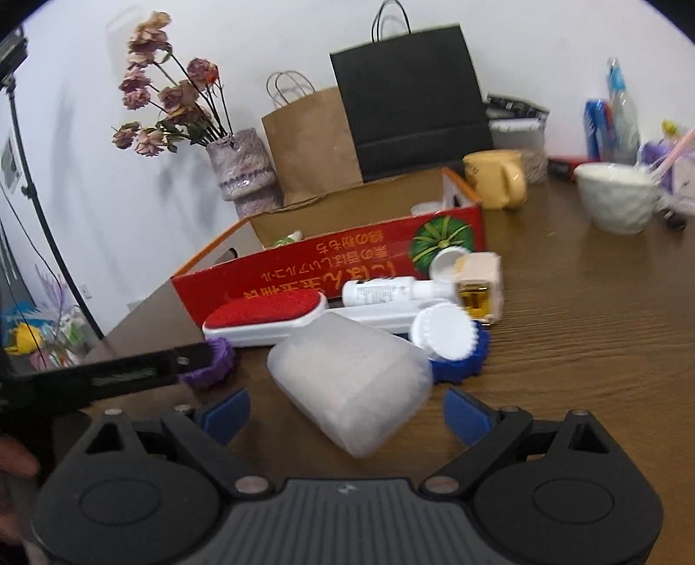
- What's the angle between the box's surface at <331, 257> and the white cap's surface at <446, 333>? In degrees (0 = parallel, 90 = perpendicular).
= 62 degrees
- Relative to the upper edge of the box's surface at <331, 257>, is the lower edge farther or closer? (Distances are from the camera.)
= farther
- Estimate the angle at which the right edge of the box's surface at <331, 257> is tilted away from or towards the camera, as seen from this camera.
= 11 degrees towards the camera
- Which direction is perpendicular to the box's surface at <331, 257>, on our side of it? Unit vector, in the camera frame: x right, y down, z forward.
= [-0.13, 0.48, -0.87]
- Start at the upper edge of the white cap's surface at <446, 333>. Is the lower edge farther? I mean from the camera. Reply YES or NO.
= NO
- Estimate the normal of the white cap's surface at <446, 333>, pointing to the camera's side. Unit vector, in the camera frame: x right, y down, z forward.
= [-0.01, -0.54, -0.84]
